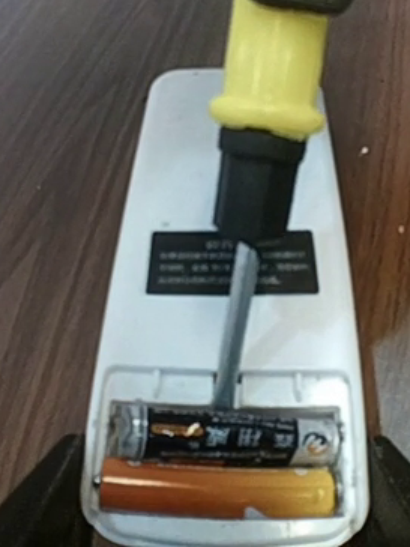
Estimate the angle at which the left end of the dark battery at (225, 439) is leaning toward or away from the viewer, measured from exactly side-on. 4 degrees toward
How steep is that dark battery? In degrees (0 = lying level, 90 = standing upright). 26 degrees
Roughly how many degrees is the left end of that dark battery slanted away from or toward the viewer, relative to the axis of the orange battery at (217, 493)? 1 degree away
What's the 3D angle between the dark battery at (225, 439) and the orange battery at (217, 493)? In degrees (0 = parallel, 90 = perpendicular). 1 degree
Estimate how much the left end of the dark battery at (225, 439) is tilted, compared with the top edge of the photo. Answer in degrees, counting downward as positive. -3
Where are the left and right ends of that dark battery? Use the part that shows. (110, 429) and (340, 440)
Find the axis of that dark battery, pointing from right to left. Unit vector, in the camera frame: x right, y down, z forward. x=-1.00, y=-0.07, z=-0.01
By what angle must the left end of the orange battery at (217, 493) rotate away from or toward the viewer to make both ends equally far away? turn it 4 degrees away from the viewer
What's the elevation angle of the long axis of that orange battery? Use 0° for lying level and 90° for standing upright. 27 degrees
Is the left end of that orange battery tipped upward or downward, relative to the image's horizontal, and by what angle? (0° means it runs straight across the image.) 2 degrees up
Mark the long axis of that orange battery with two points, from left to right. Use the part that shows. (100, 483) and (335, 492)
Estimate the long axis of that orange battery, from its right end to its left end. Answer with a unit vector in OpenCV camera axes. x=-1.00, y=-0.07, z=-0.02
